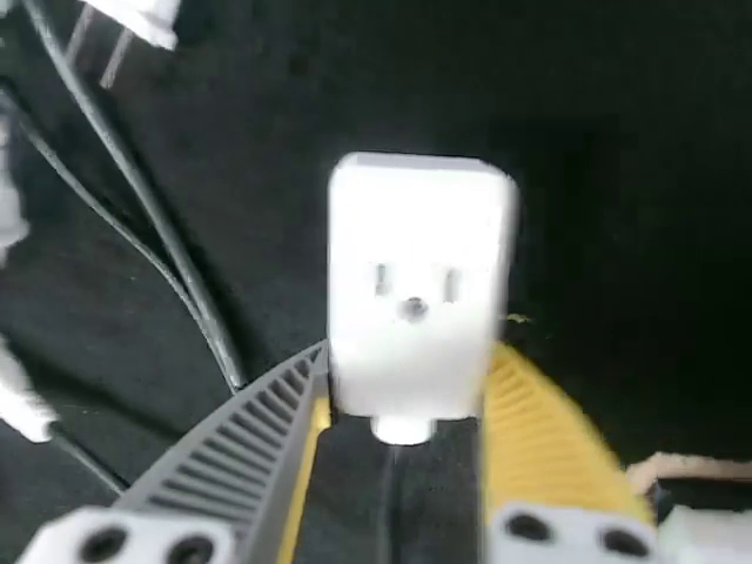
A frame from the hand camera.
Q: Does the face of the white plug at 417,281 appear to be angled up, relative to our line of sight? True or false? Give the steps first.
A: Normal (right, down, forward): x=-0.06, y=0.31, z=-0.95
Result: False
